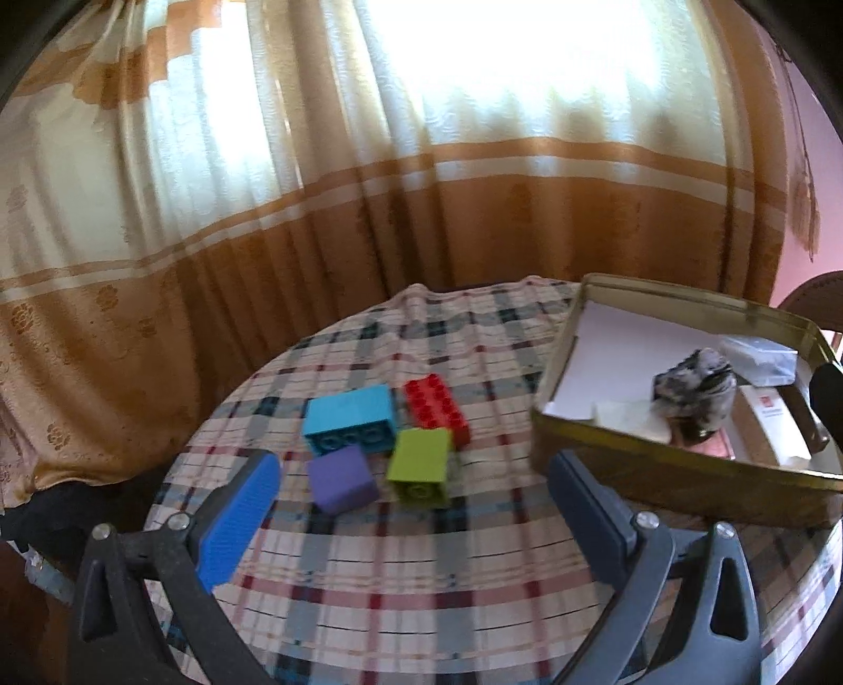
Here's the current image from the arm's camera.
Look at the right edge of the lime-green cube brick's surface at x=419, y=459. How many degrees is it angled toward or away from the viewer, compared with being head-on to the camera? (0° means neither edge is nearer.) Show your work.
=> Normal (right, down, forward): (-0.16, -0.83, -0.53)
Result: Toward by 11 degrees.
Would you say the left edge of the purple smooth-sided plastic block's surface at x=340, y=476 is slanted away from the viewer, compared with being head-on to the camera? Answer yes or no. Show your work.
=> Normal (right, down, forward): (-0.16, -0.83, -0.54)
Result: Yes.
